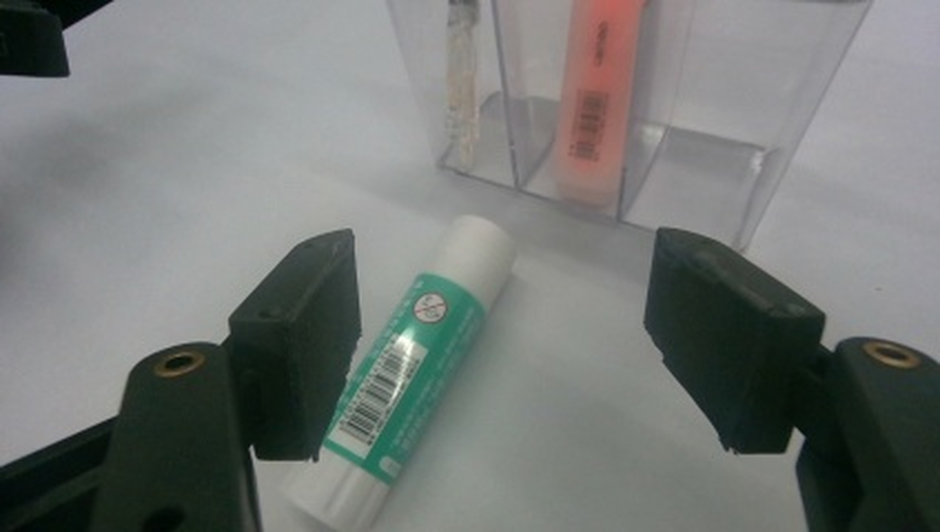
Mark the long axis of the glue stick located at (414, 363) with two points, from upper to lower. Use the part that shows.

(493, 223) and (324, 524)

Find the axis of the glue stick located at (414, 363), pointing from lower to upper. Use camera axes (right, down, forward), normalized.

[0.44, -0.78, 0.45]

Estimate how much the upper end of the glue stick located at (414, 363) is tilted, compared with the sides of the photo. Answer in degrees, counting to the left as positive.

-29

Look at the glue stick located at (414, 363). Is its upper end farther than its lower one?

yes

